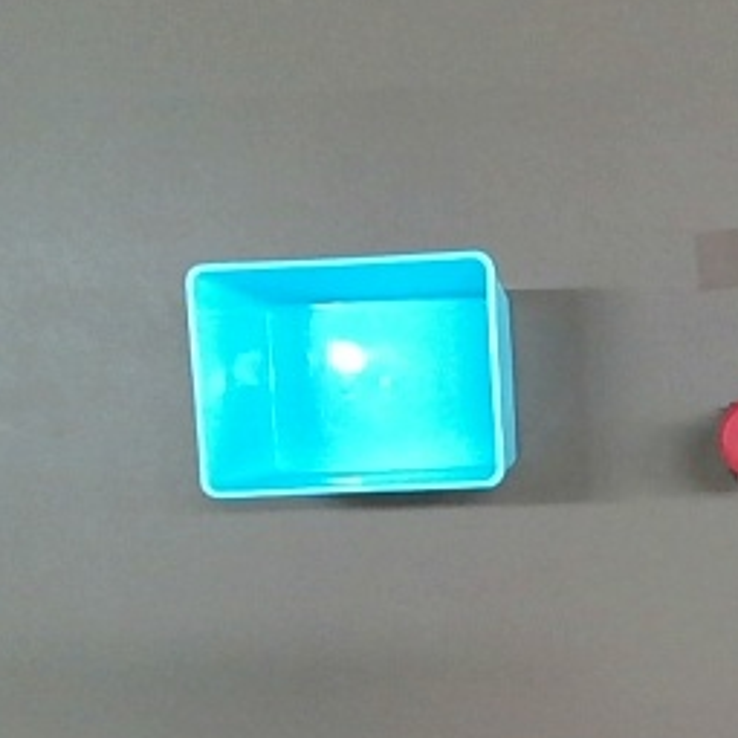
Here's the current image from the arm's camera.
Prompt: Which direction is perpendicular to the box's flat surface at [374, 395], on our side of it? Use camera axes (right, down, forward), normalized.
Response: x=-0.29, y=-0.06, z=-0.95

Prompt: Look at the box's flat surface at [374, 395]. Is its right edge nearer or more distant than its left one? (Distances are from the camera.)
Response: Nearer.

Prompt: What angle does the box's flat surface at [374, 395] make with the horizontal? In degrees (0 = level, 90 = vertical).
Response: 0 degrees.

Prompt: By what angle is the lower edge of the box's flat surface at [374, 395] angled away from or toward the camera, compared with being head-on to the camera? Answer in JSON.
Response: {"direction": "toward", "degrees": 2}

